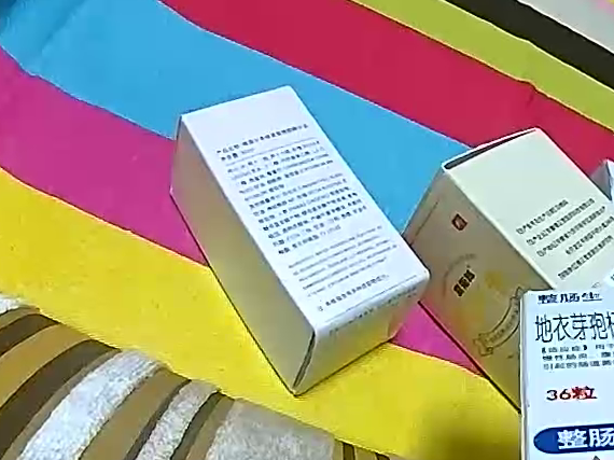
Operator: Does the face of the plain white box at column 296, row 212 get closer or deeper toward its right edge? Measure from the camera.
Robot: Deeper.
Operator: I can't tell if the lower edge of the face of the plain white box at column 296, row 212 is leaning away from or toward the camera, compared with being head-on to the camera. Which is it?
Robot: Toward.
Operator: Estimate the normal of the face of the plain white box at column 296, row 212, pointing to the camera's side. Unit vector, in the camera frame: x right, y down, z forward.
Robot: x=0.22, y=-0.61, z=-0.76
